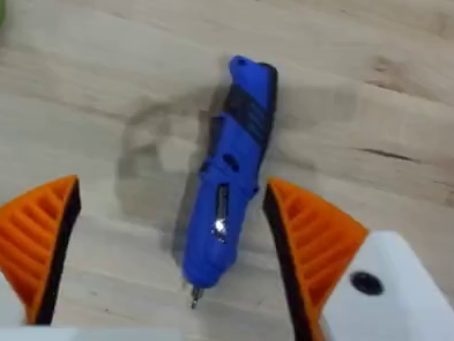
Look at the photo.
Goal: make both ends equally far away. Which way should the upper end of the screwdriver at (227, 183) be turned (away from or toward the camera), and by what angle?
Turn it 3° away from the camera
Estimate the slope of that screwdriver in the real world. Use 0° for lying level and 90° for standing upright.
4°
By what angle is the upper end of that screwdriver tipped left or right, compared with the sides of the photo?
15° right
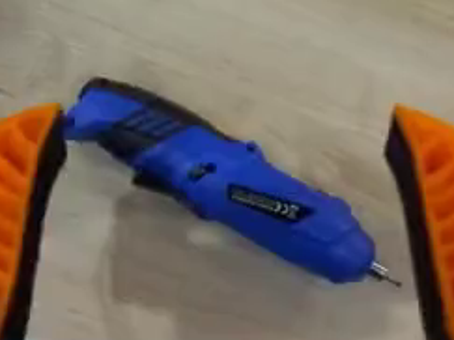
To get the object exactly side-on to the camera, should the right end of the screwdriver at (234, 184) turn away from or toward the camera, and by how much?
Turn it 2° toward the camera
